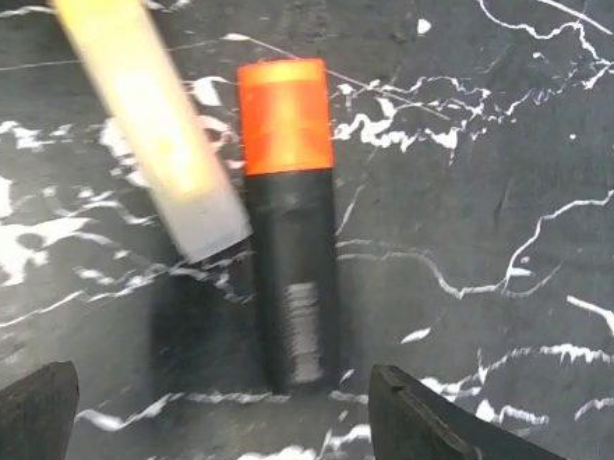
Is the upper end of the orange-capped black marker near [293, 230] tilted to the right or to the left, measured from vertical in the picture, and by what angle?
5° left
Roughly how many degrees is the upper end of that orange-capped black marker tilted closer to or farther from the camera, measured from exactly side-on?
6° closer
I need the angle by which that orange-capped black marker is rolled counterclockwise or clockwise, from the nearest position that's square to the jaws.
7° CCW
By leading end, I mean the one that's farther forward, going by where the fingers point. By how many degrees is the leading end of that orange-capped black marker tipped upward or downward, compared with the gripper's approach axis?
52° up
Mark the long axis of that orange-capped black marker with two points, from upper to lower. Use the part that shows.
[280, 60] and [306, 390]
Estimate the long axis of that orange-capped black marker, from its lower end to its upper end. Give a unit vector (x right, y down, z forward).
(-0.08, -0.99, -0.10)
